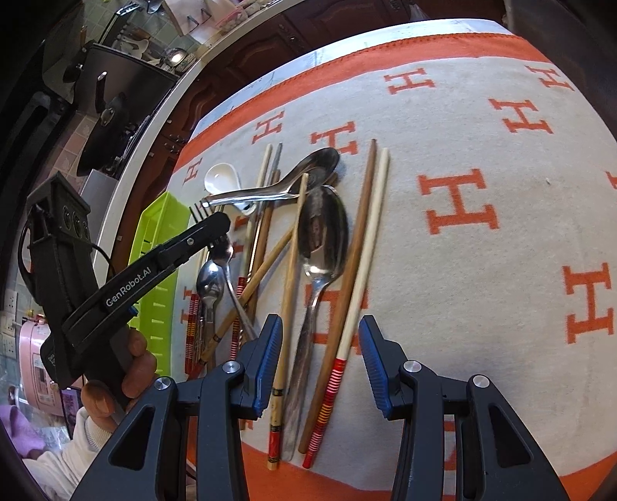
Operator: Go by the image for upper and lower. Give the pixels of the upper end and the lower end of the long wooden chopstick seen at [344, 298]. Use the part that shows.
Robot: [375, 139] and [301, 453]
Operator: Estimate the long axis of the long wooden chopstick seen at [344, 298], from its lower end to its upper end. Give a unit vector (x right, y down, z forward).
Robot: x=0.24, y=-0.95, z=0.20
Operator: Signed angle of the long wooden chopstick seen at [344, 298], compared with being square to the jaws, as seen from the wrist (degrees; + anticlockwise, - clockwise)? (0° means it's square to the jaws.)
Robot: -15
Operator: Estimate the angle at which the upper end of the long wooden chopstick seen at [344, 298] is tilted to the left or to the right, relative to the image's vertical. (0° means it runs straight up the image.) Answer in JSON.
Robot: {"direction": "right", "degrees": 13}
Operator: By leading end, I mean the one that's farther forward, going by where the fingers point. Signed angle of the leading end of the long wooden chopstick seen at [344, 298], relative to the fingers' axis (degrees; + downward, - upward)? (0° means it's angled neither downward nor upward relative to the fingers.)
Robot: -66
